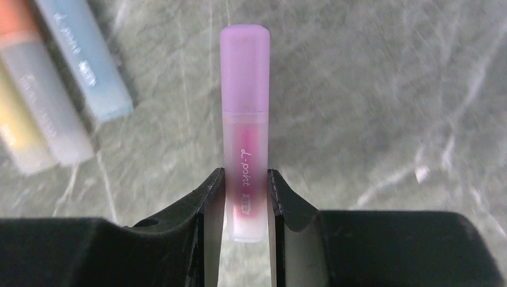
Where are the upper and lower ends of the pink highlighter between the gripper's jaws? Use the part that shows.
x=243, y=24 and x=245, y=242
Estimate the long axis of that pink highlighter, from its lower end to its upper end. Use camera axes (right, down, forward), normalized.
x=0.00, y=-0.96, z=-0.27
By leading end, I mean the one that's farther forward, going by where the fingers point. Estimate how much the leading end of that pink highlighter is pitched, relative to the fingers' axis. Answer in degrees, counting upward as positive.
56
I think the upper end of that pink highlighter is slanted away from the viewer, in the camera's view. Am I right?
No.
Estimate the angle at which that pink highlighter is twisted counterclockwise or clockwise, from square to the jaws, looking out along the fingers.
0°.
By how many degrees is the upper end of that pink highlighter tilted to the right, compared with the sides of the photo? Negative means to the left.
-1
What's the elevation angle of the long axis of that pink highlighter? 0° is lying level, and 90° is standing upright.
1°.
